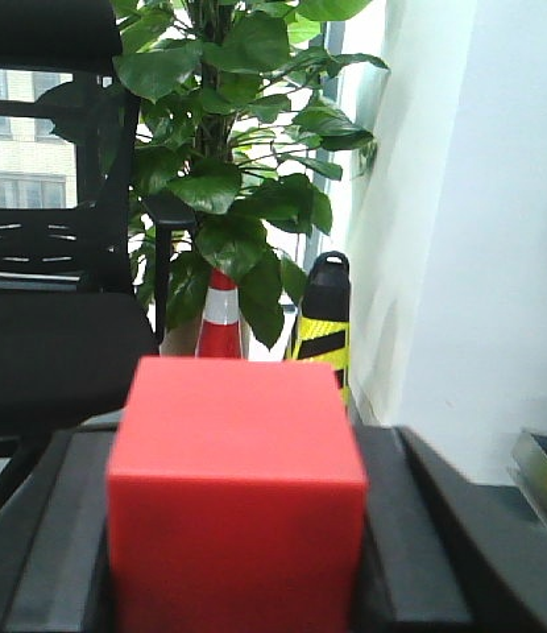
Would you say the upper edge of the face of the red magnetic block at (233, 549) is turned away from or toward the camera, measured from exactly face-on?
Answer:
toward the camera
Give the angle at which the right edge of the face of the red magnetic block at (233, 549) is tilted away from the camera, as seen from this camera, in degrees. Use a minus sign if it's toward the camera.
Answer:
1
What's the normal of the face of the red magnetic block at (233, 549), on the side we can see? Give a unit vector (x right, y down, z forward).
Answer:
(0.07, 0.42, -0.90)
